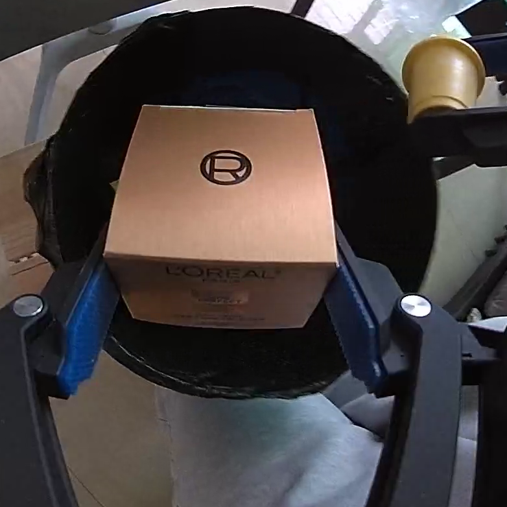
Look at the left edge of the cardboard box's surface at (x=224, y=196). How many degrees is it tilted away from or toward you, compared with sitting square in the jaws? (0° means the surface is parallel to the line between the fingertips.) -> 1 degree toward
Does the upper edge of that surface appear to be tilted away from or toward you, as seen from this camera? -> Away
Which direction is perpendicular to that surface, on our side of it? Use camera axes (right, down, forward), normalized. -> (0.10, -0.40, -0.91)
